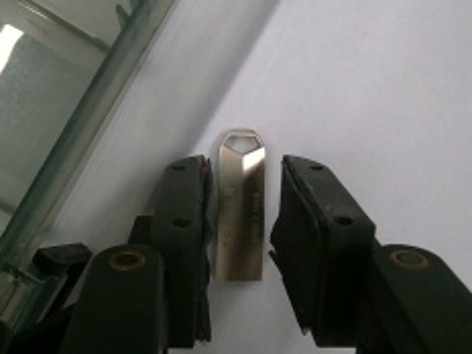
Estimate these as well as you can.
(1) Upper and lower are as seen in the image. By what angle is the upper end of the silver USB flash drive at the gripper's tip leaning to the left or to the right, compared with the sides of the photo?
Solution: To the right by 1 deg
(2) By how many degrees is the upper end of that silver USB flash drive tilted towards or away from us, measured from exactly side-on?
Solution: Towards us by 5 deg
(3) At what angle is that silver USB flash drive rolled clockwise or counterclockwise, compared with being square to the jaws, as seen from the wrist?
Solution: Clockwise by 1 deg
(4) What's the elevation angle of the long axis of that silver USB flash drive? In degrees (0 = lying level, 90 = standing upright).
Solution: 0 deg
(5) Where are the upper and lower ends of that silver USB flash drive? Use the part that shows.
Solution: (241, 130) and (239, 280)
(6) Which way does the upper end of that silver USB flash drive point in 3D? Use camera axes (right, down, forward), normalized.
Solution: (0.02, -1.00, -0.02)
